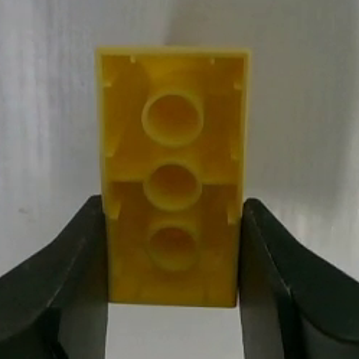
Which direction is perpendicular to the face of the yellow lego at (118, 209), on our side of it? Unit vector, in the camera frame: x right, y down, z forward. (-0.04, 0.41, -0.91)
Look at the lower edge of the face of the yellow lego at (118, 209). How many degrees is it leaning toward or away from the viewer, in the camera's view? 27° away from the viewer
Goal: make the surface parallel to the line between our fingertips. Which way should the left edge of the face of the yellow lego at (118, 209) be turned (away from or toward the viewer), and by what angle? turn it 2° toward the viewer
